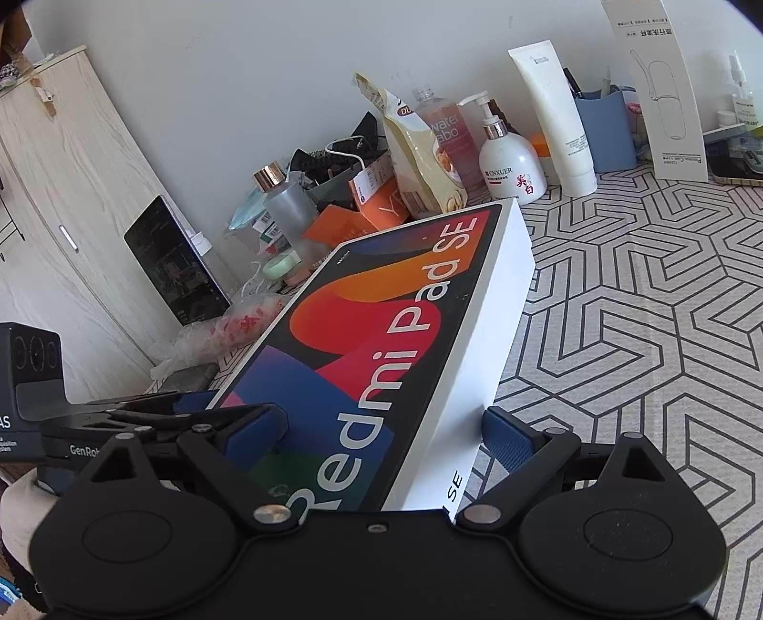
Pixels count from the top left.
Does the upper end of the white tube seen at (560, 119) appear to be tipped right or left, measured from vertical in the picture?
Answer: Left
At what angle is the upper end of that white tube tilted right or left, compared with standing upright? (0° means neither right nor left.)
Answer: 1 degree right
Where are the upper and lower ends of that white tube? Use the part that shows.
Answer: (530, 44) and (581, 196)
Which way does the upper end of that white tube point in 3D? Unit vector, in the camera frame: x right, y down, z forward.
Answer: x=-0.42, y=-0.79, z=-0.45
